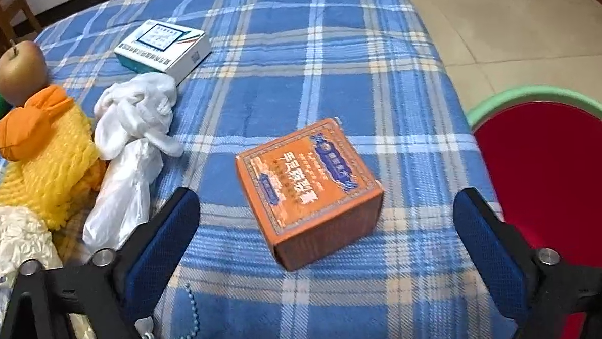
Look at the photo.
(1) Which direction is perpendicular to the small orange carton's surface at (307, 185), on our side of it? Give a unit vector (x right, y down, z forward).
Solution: [-0.10, -0.51, -0.85]
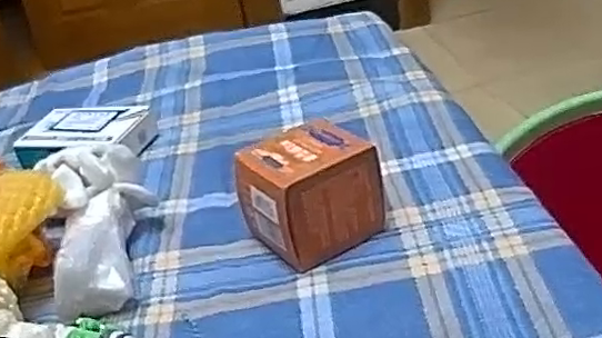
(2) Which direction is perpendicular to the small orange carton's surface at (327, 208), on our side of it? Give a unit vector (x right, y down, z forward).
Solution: [0.50, 0.32, -0.80]
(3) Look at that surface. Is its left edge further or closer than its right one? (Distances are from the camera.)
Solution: closer
